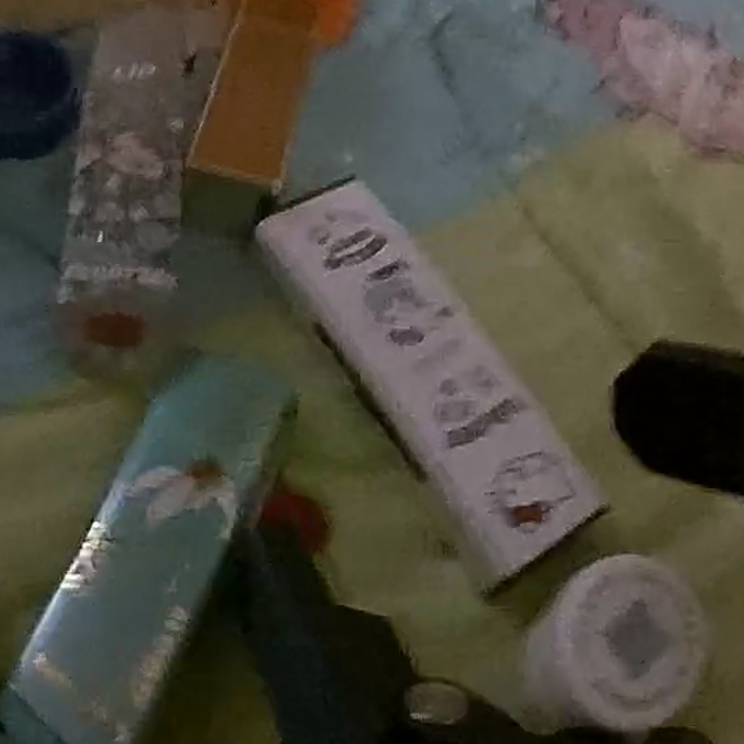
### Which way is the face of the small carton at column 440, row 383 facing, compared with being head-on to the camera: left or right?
Right

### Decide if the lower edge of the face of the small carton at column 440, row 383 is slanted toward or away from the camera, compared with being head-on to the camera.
Toward

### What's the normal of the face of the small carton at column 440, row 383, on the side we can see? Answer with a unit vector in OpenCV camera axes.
(0.24, -0.48, -0.84)

